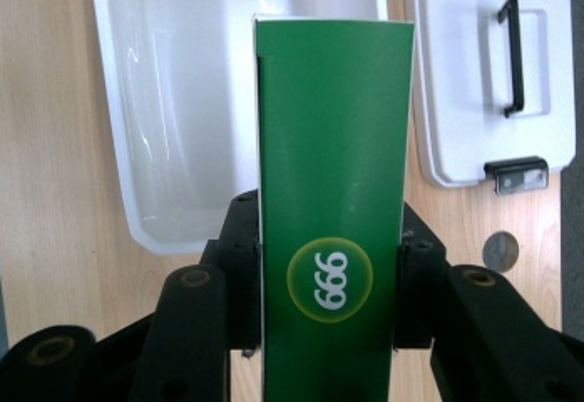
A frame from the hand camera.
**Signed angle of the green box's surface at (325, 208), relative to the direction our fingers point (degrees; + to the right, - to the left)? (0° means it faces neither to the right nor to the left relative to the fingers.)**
0

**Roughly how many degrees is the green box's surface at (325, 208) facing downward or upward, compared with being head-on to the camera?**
downward by 13°

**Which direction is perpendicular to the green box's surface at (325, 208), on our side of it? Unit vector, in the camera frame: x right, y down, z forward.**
(0.02, 0.20, -0.98)

